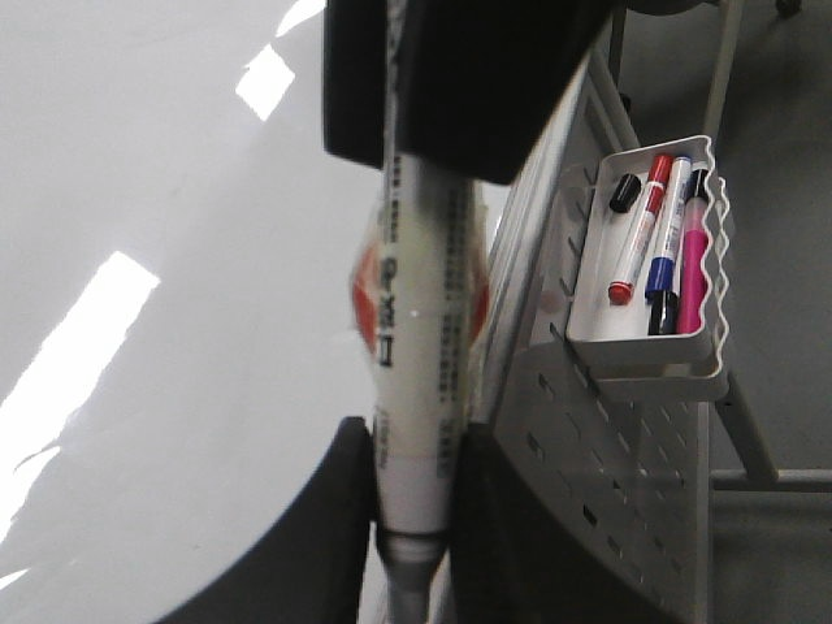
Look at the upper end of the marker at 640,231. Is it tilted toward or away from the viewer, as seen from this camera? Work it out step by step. Ends: upper 665,154; lower 616,304
Axis, lower to upper (right, down, forward): [0.40, -0.78, 0.47]
Result: away
